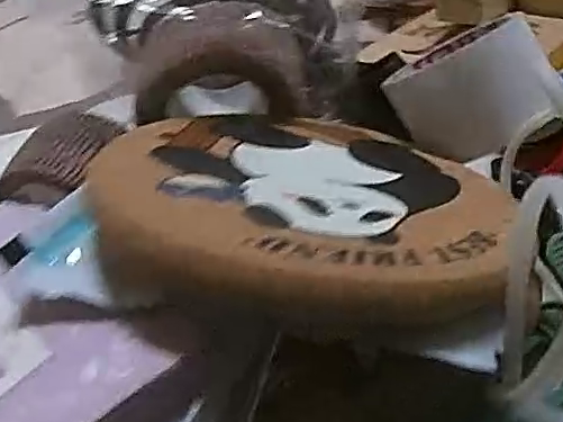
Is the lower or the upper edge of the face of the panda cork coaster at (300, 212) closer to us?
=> Lower
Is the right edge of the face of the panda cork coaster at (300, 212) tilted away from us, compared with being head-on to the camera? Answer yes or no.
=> Yes
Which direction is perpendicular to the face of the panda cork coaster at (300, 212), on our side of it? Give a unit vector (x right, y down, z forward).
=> x=0.15, y=-0.92, z=-0.37
